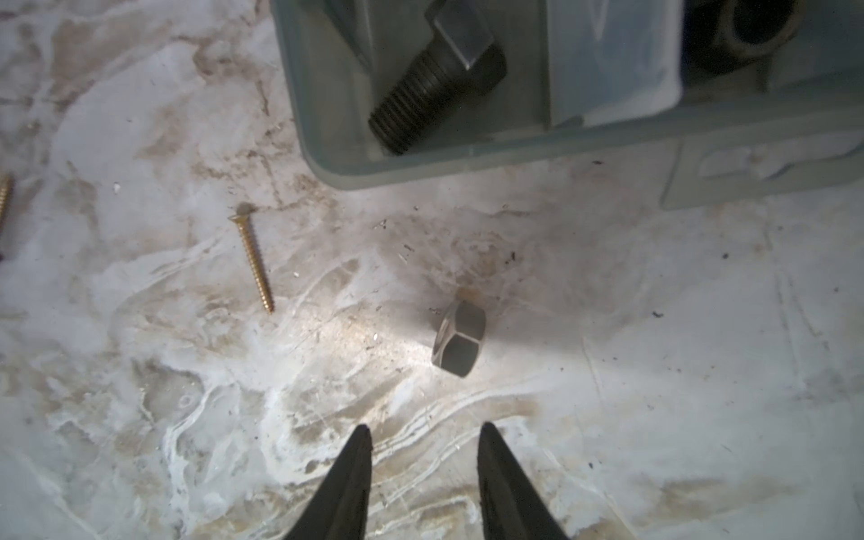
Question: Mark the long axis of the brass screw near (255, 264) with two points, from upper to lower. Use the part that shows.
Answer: (239, 212) and (271, 312)

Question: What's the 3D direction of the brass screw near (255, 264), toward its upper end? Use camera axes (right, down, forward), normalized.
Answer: [-0.22, -0.96, -0.20]

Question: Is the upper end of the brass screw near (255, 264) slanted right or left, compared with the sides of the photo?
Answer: left

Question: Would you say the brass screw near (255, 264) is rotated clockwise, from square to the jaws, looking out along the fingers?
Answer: no

